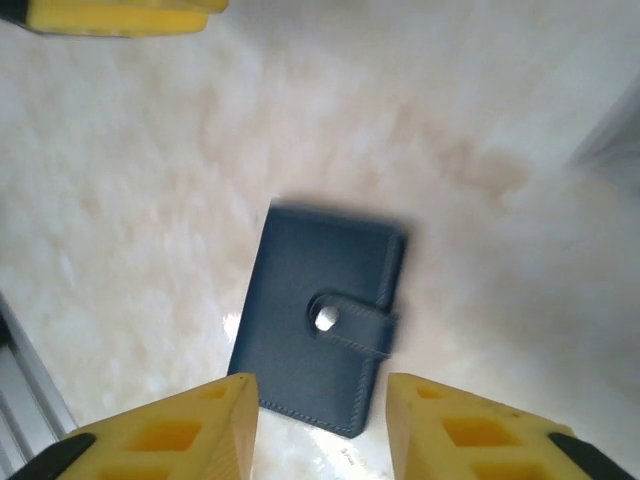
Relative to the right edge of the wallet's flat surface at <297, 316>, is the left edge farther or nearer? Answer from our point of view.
Farther
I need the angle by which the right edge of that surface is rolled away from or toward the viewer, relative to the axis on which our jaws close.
18 degrees toward
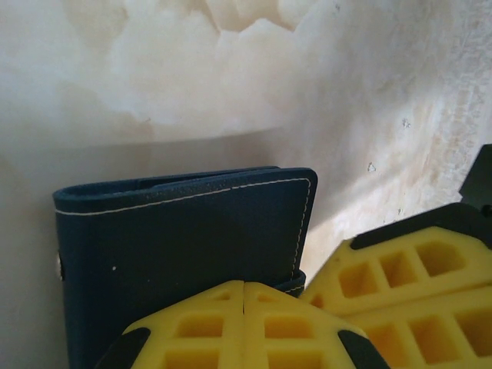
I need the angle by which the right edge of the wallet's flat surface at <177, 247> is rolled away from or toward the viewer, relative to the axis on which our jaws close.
37 degrees away
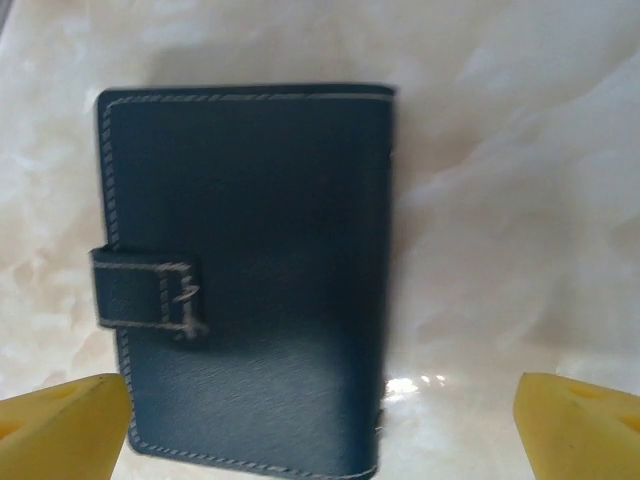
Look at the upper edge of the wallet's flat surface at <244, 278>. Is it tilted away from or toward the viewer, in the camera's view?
Toward
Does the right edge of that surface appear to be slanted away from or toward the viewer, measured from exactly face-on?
Toward
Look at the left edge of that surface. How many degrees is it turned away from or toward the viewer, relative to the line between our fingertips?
8 degrees away
